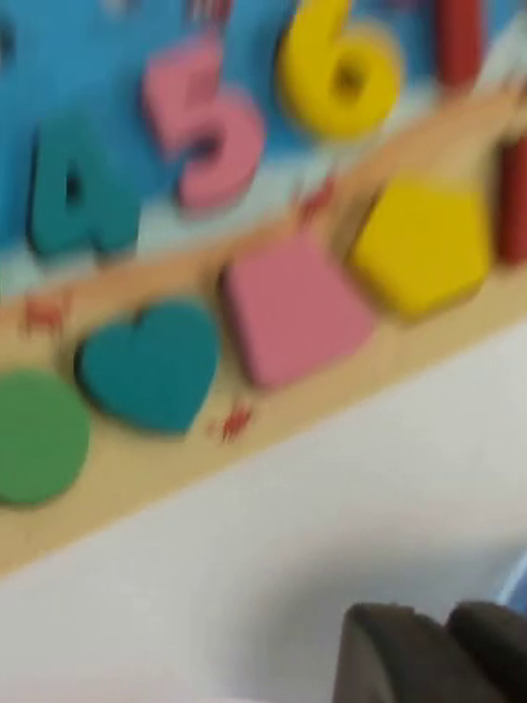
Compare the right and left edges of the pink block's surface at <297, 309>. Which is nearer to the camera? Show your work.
Normal (right, down, forward): x=0.28, y=-0.20, z=-0.94
Result: left
